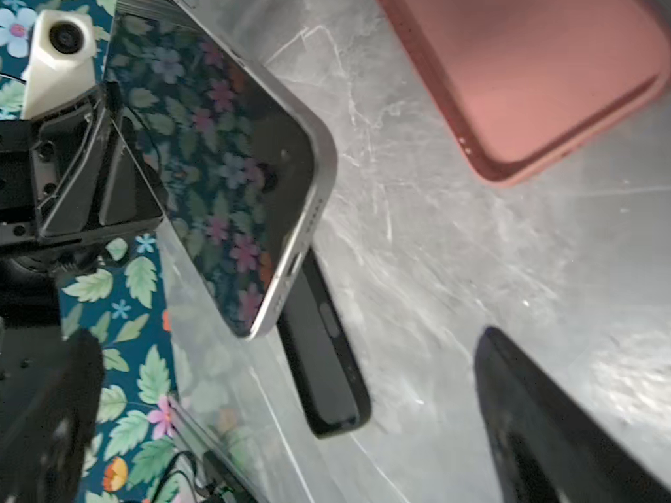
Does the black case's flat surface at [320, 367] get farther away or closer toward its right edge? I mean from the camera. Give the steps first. Normal (right, down, forward): x=-0.82, y=0.25, z=-0.52
Result: closer
